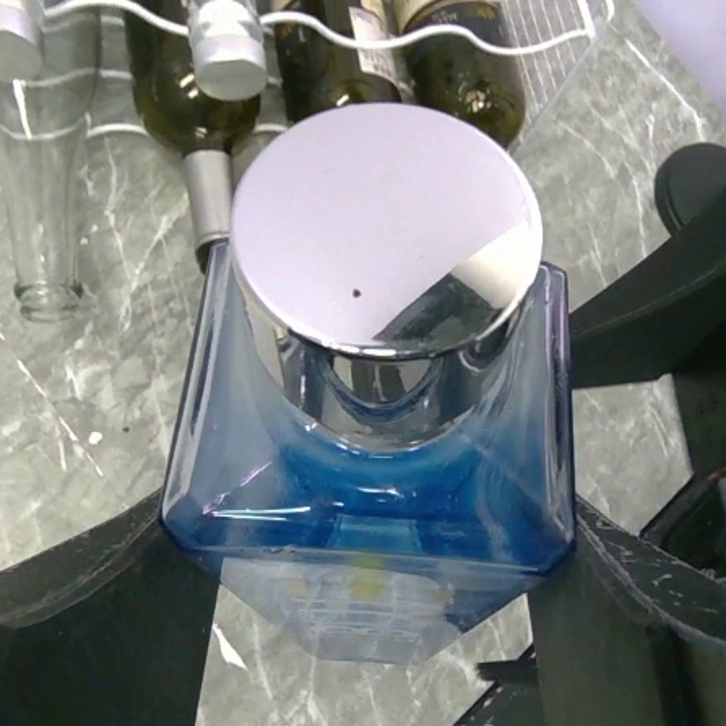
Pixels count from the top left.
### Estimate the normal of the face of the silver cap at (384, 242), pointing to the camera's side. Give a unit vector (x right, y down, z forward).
x=0.01, y=-0.37, z=-0.93

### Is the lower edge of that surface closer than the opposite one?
Yes

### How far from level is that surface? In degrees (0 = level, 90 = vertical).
14°

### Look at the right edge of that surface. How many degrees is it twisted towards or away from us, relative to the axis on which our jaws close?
Away by 4°

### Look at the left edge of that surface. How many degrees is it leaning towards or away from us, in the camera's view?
Towards by 3°

